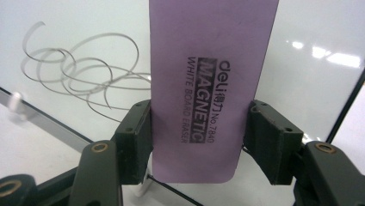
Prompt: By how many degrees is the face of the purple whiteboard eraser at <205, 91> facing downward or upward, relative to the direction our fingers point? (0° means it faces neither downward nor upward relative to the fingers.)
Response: 0 deg

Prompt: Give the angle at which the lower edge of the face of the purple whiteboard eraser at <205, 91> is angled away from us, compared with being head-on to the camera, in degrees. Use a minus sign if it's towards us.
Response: 15

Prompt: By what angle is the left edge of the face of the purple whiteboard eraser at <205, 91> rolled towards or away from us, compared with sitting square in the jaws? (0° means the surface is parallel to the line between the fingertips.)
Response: 0 deg

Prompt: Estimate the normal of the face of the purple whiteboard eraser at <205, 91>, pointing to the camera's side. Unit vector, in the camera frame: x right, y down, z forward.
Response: [0.01, 0.31, -0.95]

